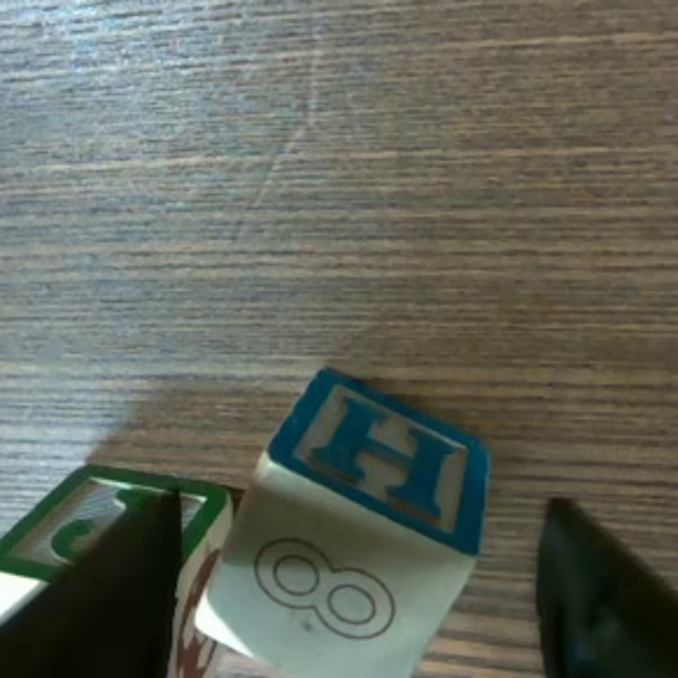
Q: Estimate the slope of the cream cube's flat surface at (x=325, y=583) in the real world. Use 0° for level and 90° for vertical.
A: 8°
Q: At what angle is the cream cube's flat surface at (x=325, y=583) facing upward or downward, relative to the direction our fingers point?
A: 16° up
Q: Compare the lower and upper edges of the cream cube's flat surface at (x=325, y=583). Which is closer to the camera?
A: upper
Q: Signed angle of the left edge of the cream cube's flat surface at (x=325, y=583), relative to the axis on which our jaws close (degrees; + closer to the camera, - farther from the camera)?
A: -6
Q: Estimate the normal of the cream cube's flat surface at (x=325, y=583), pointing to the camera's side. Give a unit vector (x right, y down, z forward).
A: [-0.14, 0.25, -0.96]
